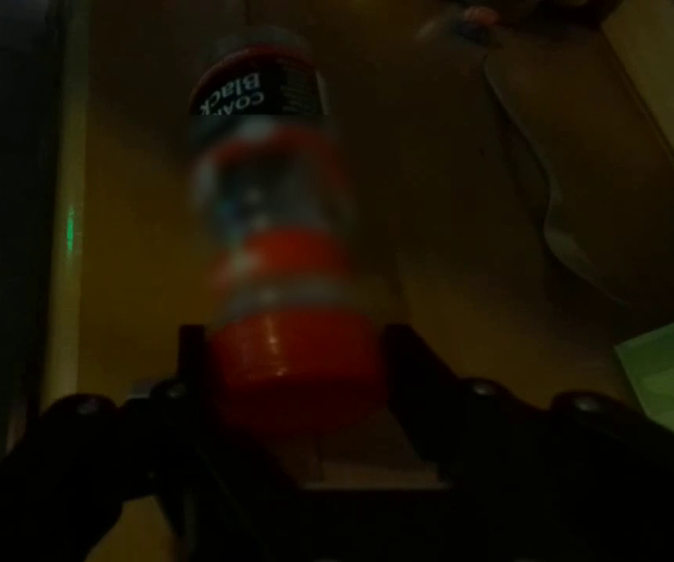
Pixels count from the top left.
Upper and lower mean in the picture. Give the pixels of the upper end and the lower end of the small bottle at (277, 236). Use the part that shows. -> (248, 29) and (305, 434)
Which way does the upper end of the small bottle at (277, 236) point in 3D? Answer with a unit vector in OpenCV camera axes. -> (-0.16, -0.87, 0.47)
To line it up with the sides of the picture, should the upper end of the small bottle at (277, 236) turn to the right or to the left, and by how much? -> turn it right by 8°
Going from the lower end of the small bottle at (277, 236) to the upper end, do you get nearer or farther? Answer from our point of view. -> farther
